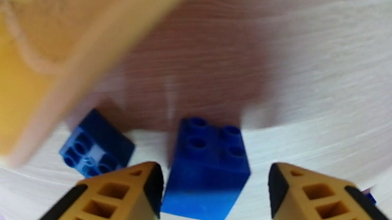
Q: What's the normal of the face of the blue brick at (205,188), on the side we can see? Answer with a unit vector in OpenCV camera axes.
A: (-0.05, 0.43, -0.90)
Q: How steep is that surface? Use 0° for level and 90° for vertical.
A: 2°
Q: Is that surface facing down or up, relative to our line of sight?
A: down
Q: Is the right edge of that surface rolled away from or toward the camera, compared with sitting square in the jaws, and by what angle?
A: away by 1°
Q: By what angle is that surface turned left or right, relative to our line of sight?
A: left by 1°
